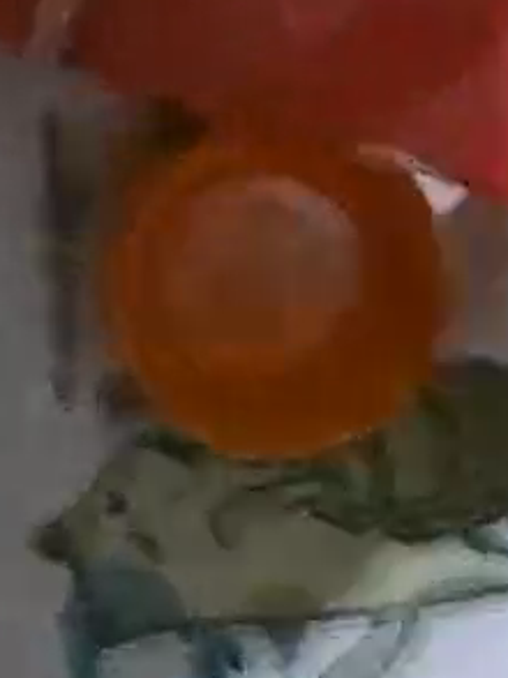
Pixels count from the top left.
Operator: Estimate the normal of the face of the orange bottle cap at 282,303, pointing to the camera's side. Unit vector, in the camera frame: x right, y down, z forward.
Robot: [0.08, 0.27, -0.96]
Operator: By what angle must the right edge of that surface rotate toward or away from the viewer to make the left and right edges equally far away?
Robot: Turn it toward the viewer by 6 deg
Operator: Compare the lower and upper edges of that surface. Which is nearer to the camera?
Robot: The upper edge
